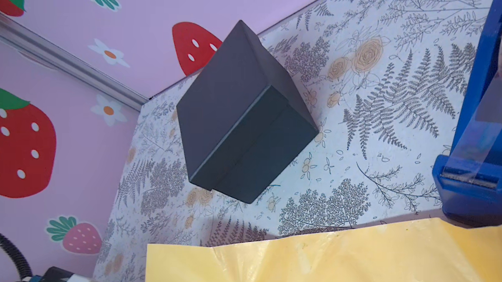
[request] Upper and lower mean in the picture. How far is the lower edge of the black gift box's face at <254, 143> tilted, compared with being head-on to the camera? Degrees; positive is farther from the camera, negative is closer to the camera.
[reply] 37
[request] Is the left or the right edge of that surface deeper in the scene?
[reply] Right.
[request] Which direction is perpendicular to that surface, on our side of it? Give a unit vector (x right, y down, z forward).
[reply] x=0.19, y=0.58, z=-0.79
